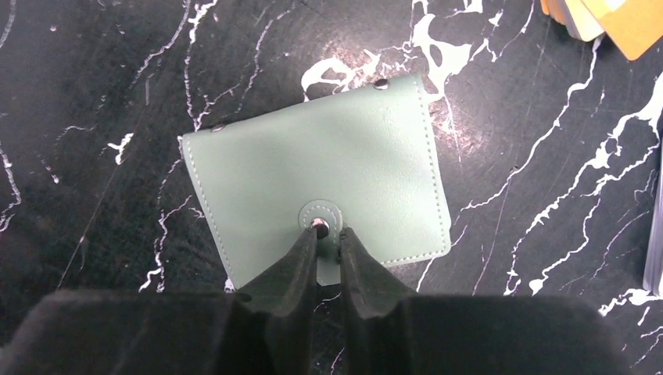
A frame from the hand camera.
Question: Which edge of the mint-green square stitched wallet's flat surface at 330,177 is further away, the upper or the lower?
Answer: Lower.

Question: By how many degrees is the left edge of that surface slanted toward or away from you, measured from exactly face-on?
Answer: Away by 1°.

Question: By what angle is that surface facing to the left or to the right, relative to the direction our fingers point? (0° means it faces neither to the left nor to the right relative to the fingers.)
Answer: Left by 2°.

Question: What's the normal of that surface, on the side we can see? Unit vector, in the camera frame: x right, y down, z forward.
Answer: [-0.01, 0.24, -0.97]

